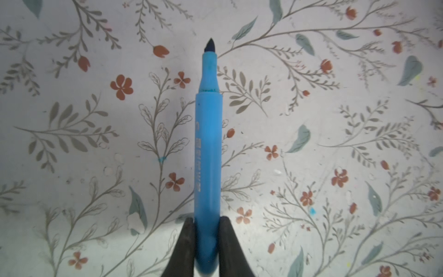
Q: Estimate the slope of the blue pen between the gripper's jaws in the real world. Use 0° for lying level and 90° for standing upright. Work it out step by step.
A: Ends: upper <209, 38>; lower <205, 274>
Axis, lower to upper (right, down, forward): (0.02, -1.00, -0.06)
Up: (0.19, 0.00, -0.98)
Result: 3 degrees
